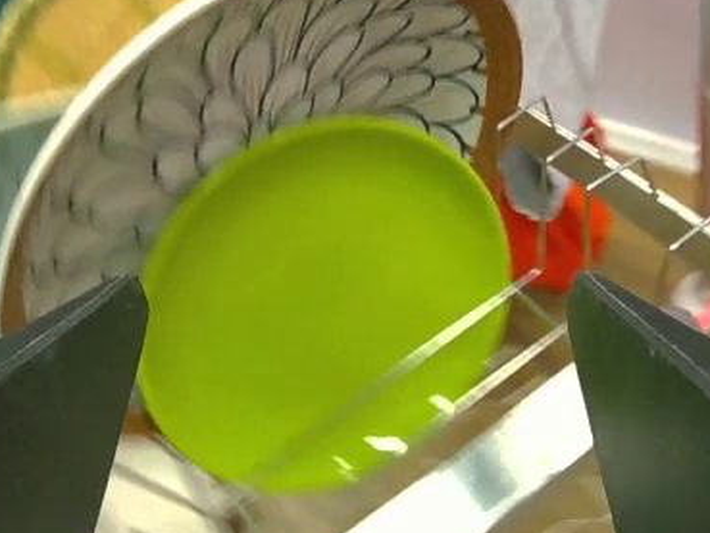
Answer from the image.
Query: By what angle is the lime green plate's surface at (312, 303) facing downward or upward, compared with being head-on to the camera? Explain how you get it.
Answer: Normal (right, down, forward): [0.37, 0.26, -0.89]
Result: Downward by 19°
